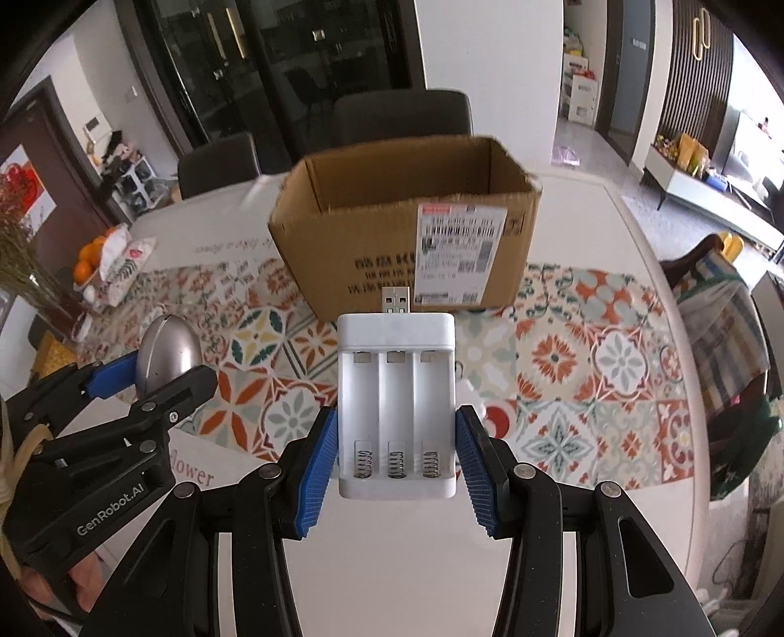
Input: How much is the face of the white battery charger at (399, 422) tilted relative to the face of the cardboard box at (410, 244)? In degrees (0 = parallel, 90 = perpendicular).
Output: 72 degrees.
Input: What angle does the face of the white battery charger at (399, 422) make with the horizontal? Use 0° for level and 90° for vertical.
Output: 18 degrees.
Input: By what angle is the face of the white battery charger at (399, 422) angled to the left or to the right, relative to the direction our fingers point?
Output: 2 degrees left.
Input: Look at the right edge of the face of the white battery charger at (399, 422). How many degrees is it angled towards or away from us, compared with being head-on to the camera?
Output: 1 degree towards.
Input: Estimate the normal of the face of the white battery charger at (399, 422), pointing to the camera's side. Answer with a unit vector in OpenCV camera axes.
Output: (-0.04, -0.30, -0.95)
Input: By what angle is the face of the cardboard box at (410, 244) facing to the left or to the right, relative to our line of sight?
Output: 4 degrees right.
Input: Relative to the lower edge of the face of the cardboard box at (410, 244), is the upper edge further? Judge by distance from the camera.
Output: Nope.
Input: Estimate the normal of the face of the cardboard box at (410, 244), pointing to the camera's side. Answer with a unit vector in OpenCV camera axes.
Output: (0.01, 0.81, -0.58)
